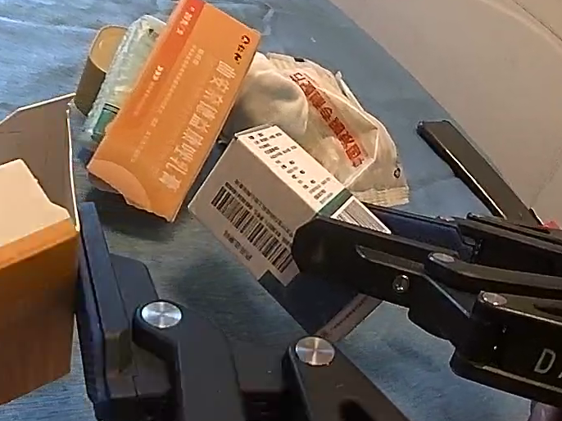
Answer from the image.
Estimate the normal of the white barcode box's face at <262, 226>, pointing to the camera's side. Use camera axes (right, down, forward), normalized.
[-0.33, 0.24, -0.91]
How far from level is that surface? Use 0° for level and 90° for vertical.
80 deg
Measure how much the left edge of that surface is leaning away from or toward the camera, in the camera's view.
23 deg away
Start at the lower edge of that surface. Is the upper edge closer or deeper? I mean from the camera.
Closer
